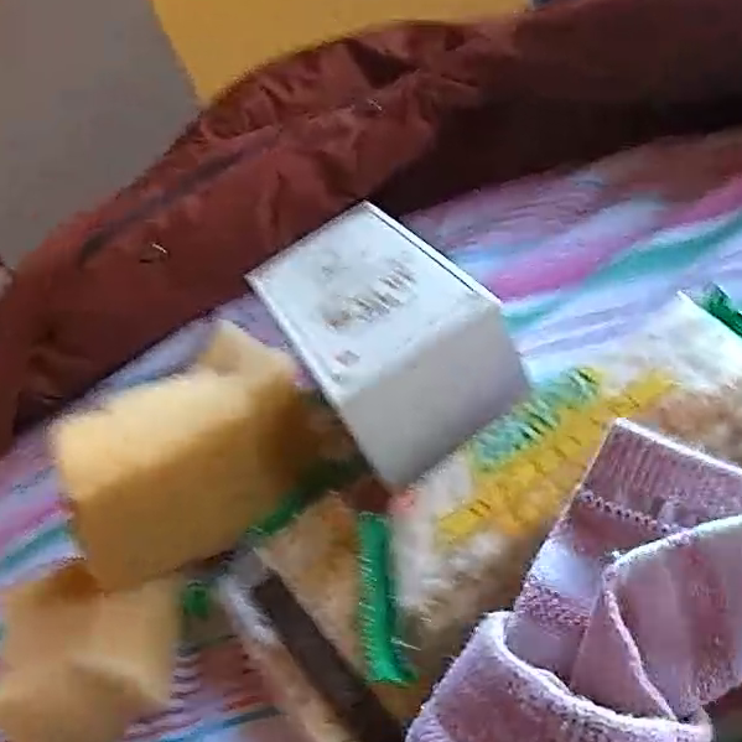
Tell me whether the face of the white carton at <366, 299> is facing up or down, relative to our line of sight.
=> up
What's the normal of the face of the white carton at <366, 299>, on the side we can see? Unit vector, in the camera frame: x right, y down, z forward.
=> x=-0.41, y=-0.71, z=-0.58
